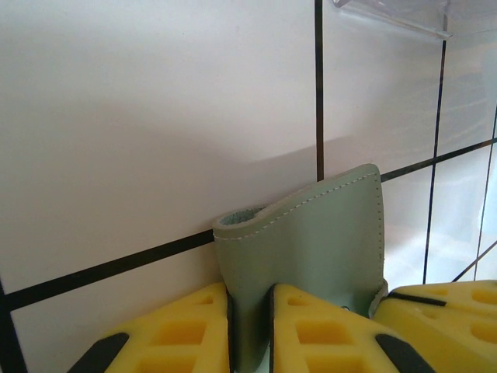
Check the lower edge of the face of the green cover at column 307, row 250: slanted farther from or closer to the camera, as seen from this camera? Farther from the camera
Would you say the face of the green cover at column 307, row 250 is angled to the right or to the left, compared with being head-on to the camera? To the right
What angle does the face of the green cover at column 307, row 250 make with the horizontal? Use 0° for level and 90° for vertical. 2 deg
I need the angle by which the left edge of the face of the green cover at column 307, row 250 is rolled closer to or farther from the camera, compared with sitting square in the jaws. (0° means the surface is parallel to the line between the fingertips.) 35 deg closer to the camera
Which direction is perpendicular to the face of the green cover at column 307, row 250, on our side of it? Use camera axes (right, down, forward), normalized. [0.58, 0.14, -0.80]
